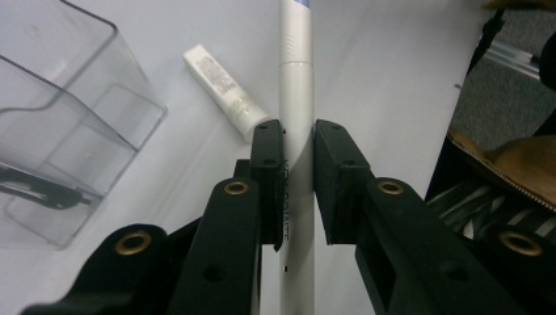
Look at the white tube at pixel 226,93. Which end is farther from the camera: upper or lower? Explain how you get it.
Ends: upper 189,49; lower 260,133
Axis, lower to upper (right, down, forward): (-0.63, -0.73, 0.26)
Result: the upper end

